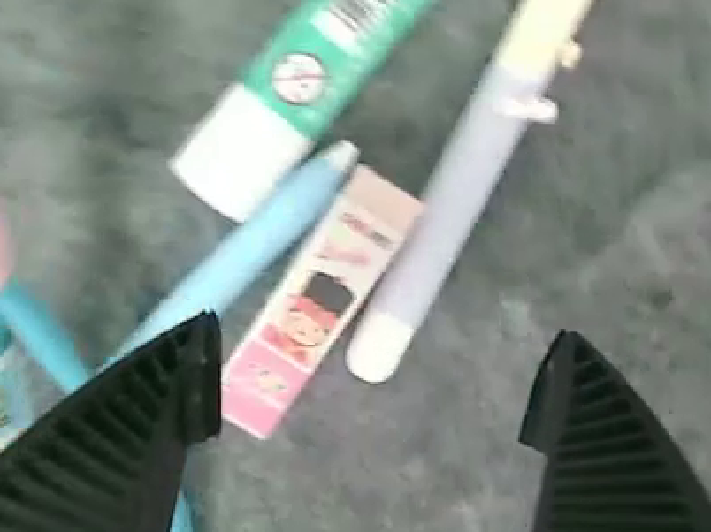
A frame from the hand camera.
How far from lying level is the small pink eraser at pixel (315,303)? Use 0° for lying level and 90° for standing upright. 3 degrees
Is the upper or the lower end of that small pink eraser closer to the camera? upper
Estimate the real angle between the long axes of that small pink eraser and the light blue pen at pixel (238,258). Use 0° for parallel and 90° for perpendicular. 15 degrees
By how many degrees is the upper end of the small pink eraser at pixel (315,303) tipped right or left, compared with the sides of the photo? 35 degrees right
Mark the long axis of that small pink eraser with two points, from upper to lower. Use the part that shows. (395,186) and (232,423)
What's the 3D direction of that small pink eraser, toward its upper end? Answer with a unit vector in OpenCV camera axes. x=0.57, y=-0.82, z=-0.07
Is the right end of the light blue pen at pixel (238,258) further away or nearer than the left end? nearer
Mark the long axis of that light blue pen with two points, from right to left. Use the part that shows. (359,153) and (112,367)
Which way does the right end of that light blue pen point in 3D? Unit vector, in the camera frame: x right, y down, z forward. x=0.76, y=-0.64, z=-0.12
